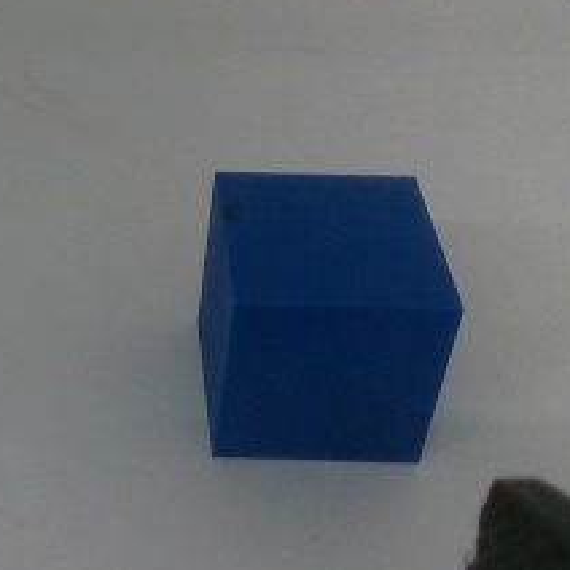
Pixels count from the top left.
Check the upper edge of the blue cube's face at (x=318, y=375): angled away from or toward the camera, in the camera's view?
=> toward
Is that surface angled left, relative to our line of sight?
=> nope
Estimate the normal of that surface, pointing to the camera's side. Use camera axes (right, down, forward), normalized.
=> (0.10, 0.69, -0.71)
